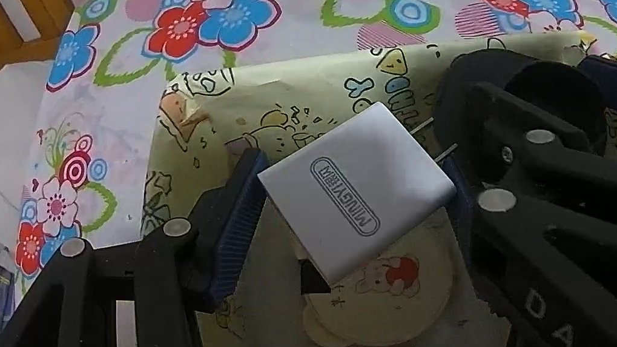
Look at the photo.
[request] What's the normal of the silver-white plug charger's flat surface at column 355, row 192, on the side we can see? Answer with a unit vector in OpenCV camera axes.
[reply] (-0.08, -0.33, -0.94)
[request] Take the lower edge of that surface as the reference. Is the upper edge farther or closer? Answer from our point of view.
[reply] farther
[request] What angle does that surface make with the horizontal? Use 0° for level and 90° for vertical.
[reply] 6 degrees
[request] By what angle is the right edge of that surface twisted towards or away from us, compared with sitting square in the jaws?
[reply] 1 degree away from us
